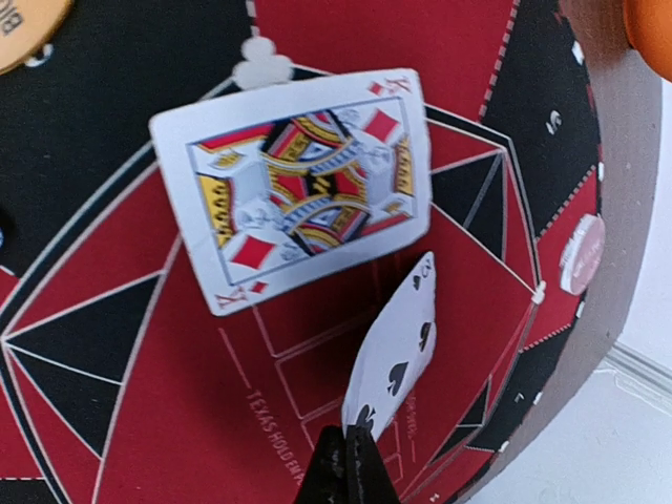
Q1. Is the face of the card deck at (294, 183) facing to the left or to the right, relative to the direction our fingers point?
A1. Right

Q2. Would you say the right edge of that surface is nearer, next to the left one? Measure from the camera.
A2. No

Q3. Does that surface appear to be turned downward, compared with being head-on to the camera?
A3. Yes

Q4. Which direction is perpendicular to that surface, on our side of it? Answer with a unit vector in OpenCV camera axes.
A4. x=0.47, y=0.33, z=-0.82

